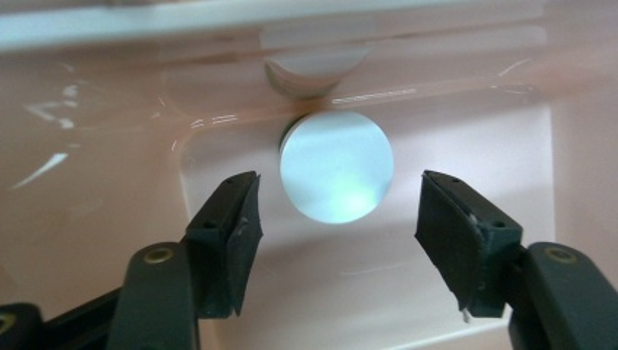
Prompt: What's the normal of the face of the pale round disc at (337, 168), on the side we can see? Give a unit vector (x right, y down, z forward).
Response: x=0.10, y=0.15, z=-0.98

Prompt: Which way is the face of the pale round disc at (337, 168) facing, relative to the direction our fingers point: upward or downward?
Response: upward

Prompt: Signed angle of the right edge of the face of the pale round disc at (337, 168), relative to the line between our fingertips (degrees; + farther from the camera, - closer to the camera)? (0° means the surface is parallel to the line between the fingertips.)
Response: 6

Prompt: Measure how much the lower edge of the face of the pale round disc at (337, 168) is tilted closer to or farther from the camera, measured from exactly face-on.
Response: 7 deg farther from the camera

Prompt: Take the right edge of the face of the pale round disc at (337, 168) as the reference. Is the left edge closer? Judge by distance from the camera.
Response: yep

